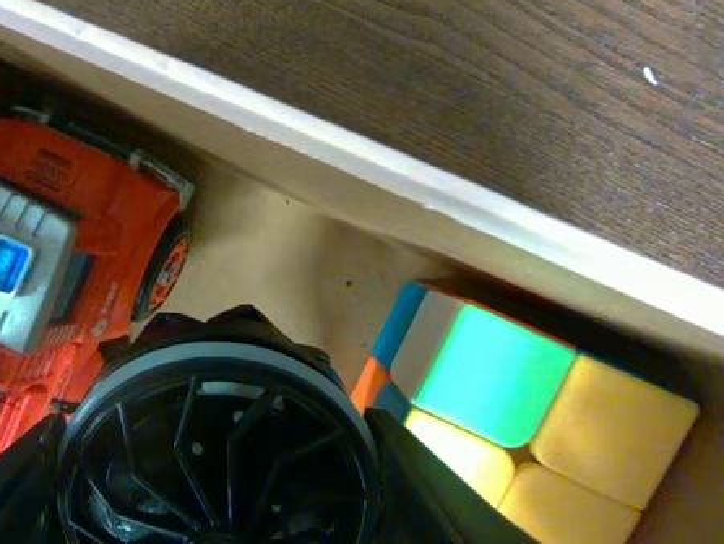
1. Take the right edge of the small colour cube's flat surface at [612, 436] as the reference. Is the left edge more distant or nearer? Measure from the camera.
Nearer.
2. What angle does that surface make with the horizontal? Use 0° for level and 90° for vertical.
1°.
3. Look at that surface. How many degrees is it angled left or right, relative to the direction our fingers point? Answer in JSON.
{"direction": "left", "degrees": 10}
